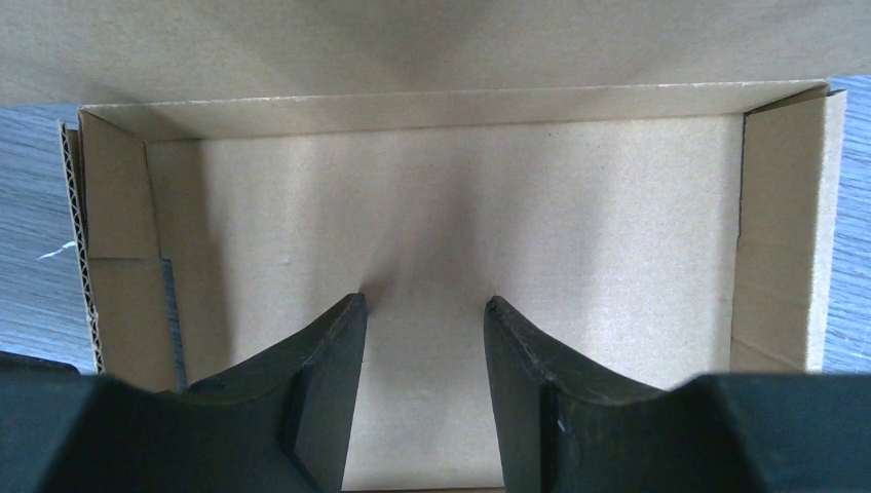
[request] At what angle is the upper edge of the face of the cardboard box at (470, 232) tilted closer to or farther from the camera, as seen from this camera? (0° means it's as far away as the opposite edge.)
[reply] Closer by 7°
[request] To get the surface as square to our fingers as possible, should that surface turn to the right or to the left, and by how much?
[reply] Turn it right by 1°
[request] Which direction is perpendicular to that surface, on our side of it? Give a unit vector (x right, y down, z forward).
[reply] (0.00, 0.16, -0.99)
